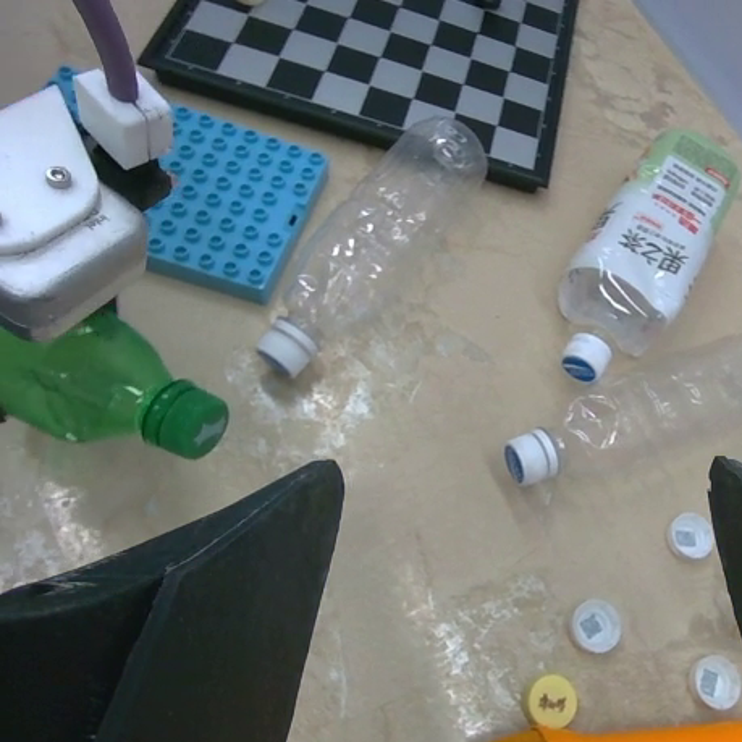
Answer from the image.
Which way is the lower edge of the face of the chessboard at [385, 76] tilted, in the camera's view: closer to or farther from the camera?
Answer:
closer to the camera
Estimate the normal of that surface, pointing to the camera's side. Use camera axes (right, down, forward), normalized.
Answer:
x=0.05, y=-0.45, z=-0.89
